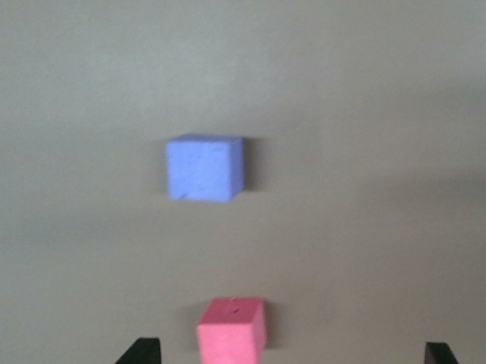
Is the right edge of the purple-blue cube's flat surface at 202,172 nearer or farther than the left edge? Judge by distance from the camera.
nearer
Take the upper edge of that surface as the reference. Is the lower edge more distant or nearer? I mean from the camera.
more distant
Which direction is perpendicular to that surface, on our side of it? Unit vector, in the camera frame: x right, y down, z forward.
[-0.19, 0.23, -0.95]
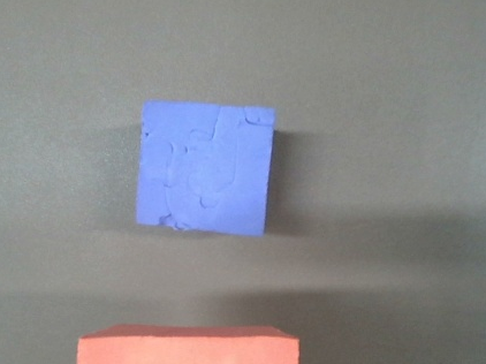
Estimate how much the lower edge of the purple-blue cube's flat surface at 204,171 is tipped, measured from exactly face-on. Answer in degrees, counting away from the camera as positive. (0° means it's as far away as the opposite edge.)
-2
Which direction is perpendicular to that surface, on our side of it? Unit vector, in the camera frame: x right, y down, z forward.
[-0.01, -0.01, -1.00]
